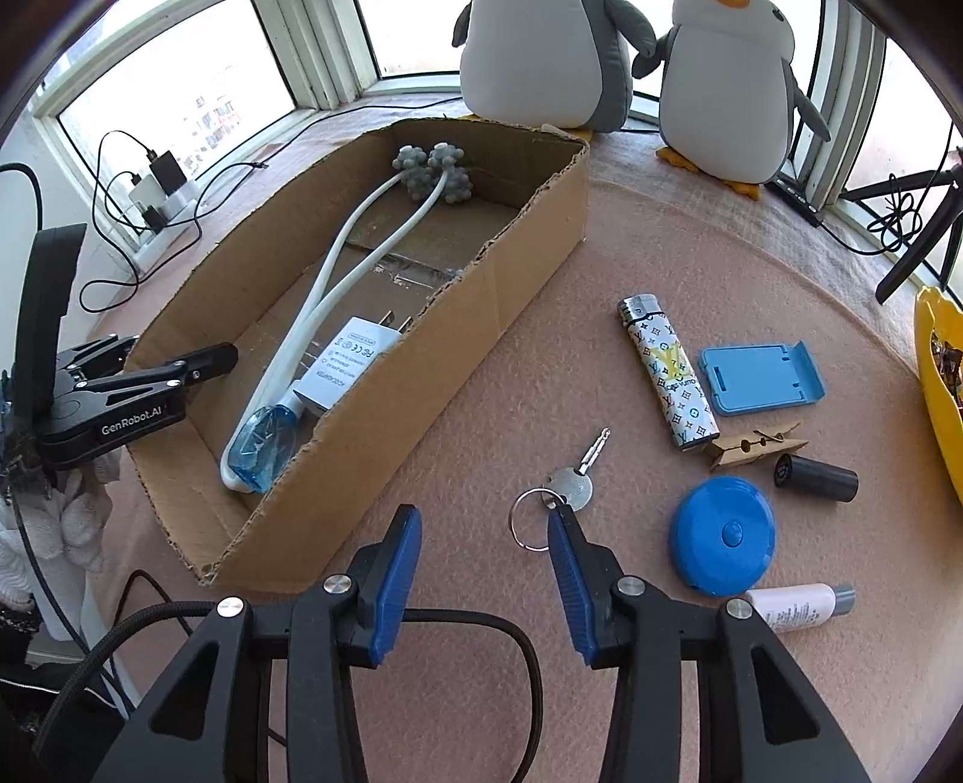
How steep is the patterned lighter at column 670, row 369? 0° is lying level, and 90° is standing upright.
0°

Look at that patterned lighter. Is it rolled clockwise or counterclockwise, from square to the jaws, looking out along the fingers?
Counterclockwise

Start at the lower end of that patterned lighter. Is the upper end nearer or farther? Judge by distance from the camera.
Farther

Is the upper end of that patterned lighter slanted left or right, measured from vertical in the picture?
Left

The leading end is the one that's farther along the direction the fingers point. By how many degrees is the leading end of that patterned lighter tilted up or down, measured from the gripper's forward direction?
Up by 50°

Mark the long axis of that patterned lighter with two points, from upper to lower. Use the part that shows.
column 633, row 295 and column 700, row 446

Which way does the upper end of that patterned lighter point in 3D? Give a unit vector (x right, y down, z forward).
x=-0.17, y=-0.86, z=0.48

